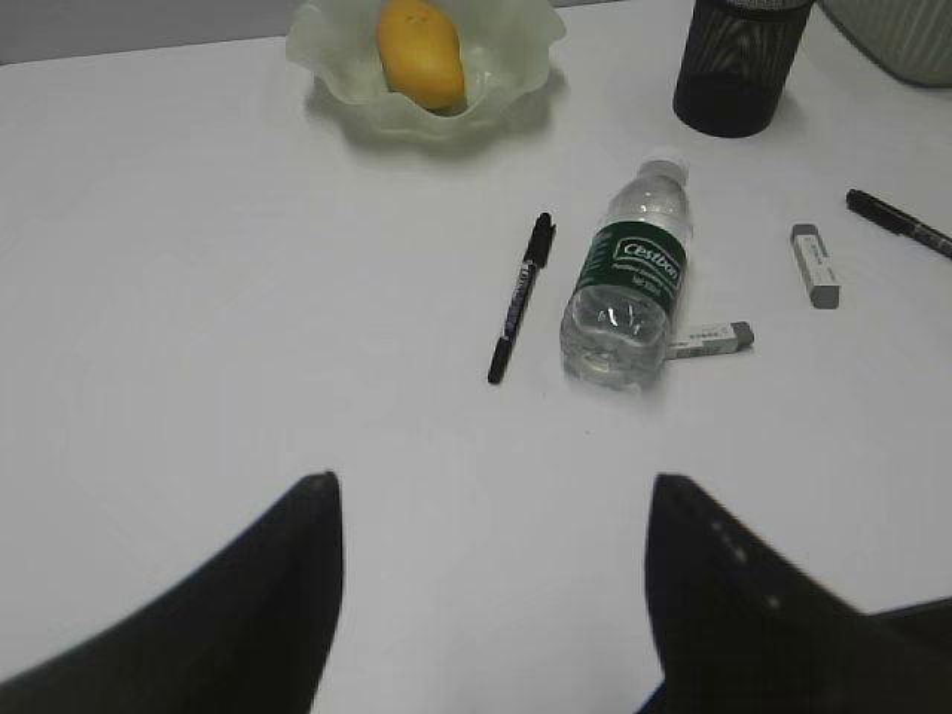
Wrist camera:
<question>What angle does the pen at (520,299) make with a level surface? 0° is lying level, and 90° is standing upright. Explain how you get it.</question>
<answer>Ends: upper (549,213); lower (491,383)
Axis, lower to upper (right, down, forward): (0.29, -0.77, 0.56)
Up: (-0.01, -0.60, -0.80)
Result: 1°</answer>
